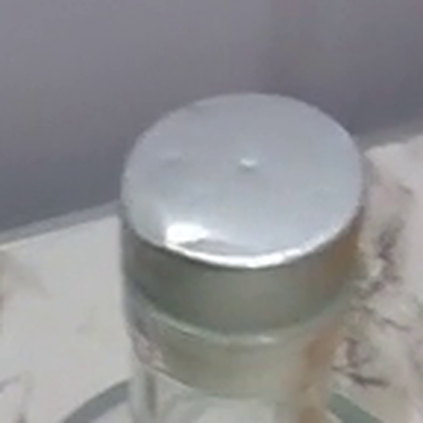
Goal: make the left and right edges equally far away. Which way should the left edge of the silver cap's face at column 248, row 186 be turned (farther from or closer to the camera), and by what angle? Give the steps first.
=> Normal (right, down, forward): (0.00, -0.68, -0.74)
Result: Turn it 1° farther from the camera
